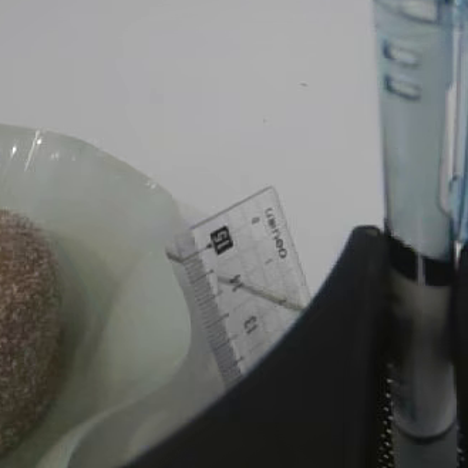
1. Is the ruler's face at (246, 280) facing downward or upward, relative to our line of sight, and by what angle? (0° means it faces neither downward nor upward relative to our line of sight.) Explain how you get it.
Normal (right, down, forward): x=0.67, y=-0.06, z=-0.74
Result: Up by 2°
